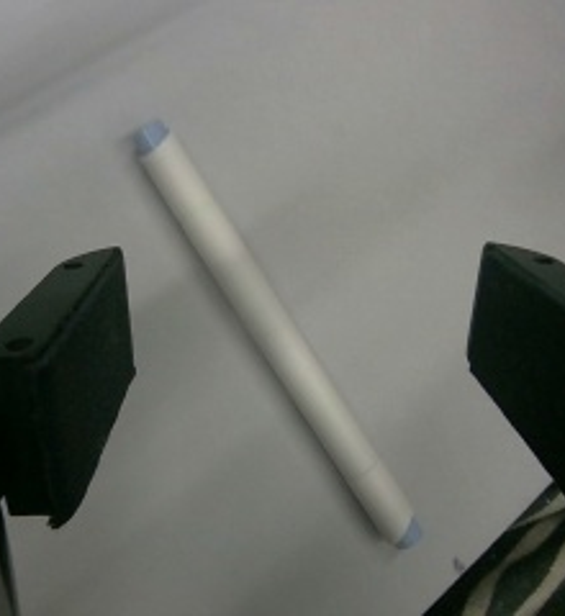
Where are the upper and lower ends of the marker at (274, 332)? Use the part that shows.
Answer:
(144, 125) and (409, 547)
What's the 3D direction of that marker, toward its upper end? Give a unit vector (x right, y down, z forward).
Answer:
x=-0.53, y=-0.85, z=-0.04
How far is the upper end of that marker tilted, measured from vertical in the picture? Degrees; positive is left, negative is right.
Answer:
32
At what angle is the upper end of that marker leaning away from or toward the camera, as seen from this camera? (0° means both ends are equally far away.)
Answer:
toward by 5°
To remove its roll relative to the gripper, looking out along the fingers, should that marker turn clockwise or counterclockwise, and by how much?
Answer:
turn it clockwise by 33°
